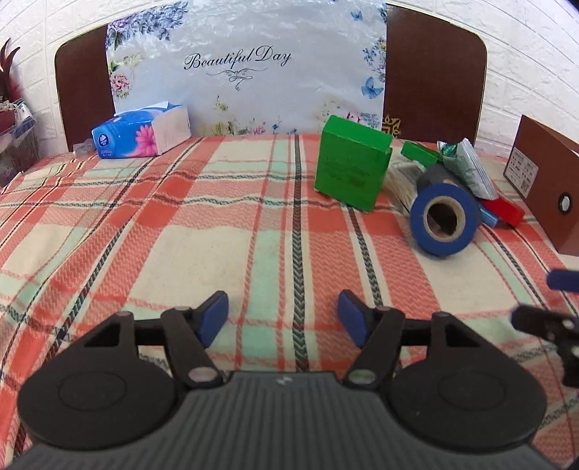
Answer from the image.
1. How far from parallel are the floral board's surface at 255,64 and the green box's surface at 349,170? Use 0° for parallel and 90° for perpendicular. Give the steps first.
Normal (right, down, forward): [0.00, 0.58, -0.81]
Other normal: [-0.55, 0.52, -0.65]
Result: 33 degrees.
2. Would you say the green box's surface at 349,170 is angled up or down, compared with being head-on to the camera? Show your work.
Normal (right, down, forward): [-0.55, 0.52, -0.65]
Result: Down.
